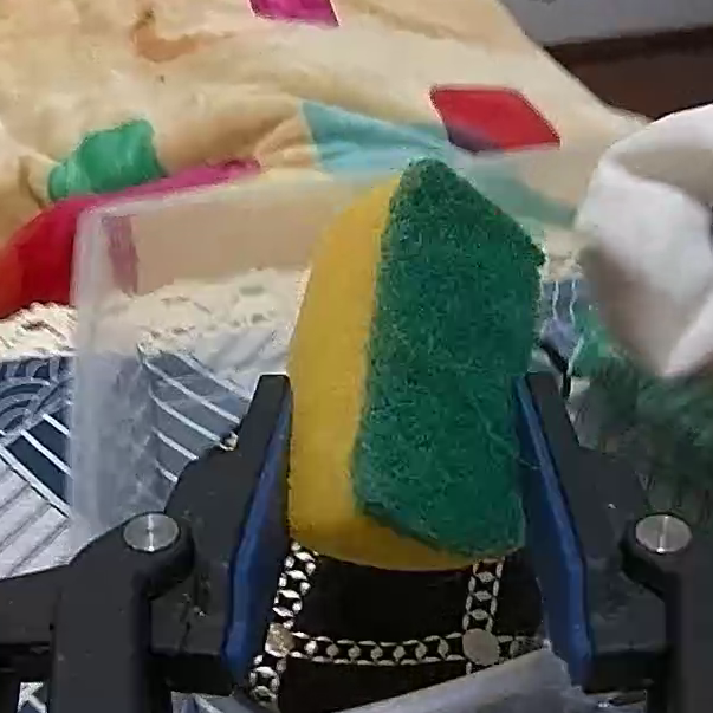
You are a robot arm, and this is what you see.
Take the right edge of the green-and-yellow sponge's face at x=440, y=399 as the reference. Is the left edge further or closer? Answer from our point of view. closer
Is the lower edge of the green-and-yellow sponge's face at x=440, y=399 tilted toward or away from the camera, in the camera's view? toward
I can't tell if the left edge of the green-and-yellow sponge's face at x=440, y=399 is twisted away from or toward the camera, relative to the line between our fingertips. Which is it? toward
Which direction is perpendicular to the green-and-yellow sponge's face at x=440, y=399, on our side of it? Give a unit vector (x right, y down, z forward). x=0.47, y=-0.27, z=-0.84
